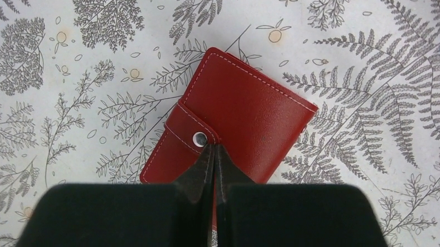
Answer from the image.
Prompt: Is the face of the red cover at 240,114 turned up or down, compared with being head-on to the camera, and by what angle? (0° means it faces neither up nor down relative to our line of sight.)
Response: down by 7 deg

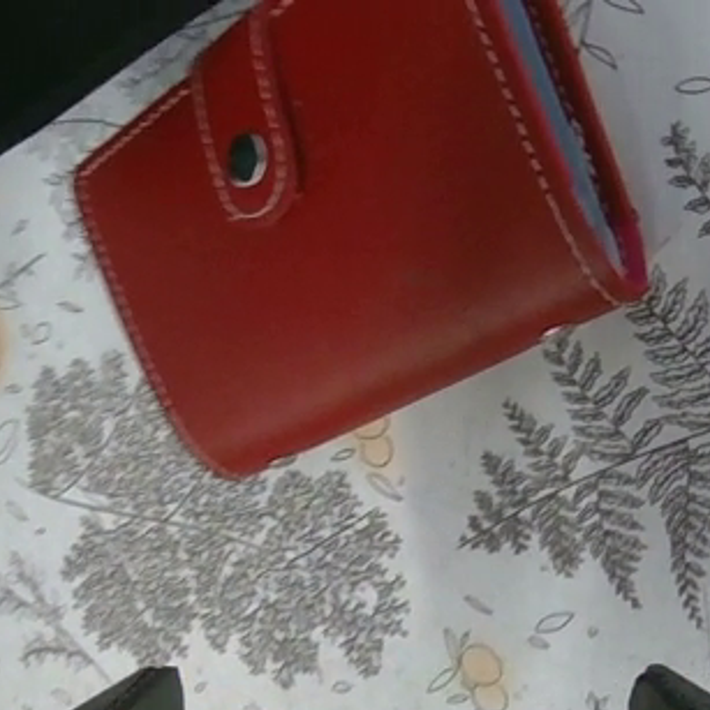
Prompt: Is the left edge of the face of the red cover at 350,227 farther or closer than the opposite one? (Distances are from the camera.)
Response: farther

